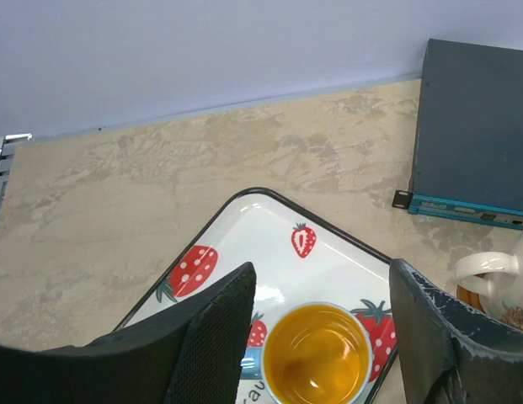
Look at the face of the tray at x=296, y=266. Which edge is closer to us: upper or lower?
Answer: Lower.
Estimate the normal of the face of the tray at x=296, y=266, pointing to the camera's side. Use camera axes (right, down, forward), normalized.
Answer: (-0.20, -0.46, -0.87)
